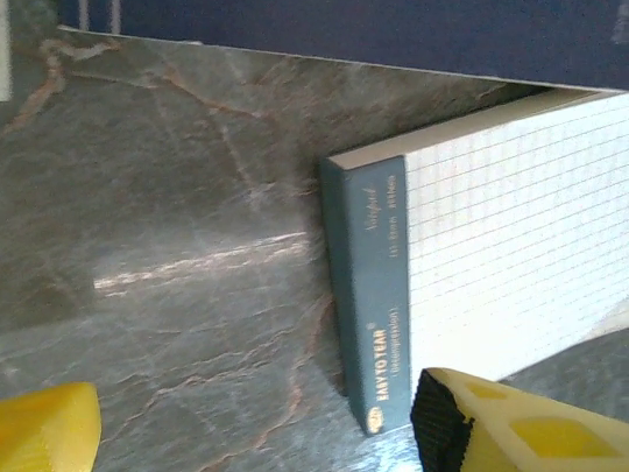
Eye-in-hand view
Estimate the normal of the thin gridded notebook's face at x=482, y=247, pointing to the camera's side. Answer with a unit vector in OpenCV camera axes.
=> x=0.38, y=0.41, z=-0.83
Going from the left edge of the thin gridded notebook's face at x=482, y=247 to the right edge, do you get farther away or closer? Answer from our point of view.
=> farther away
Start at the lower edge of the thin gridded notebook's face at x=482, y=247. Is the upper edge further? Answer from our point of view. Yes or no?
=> no
